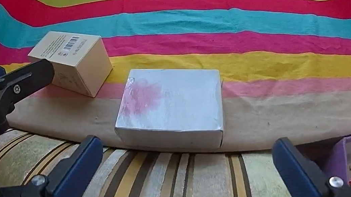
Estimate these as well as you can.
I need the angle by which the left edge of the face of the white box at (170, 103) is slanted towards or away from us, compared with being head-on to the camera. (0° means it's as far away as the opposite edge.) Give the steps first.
Normal (right, down, forward): [-0.09, -0.57, -0.81]
Result: 8° away from us
